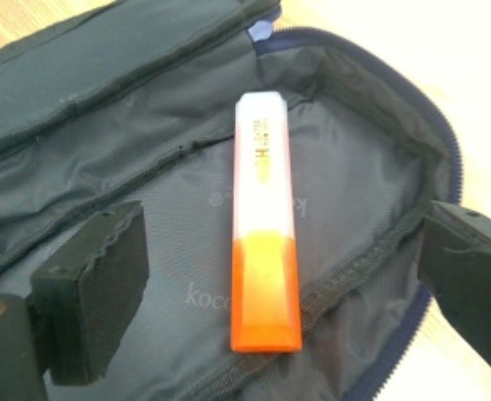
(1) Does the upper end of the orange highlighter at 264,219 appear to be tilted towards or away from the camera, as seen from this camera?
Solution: away from the camera
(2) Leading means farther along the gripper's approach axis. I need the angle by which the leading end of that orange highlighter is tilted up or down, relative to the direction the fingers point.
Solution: 41° up
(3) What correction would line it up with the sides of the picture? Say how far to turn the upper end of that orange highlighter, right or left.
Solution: turn it 2° right
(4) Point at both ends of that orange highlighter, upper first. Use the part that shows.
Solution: 259,92 and 268,352
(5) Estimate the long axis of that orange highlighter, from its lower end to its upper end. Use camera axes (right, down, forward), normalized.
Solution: (0.00, -0.85, 0.52)
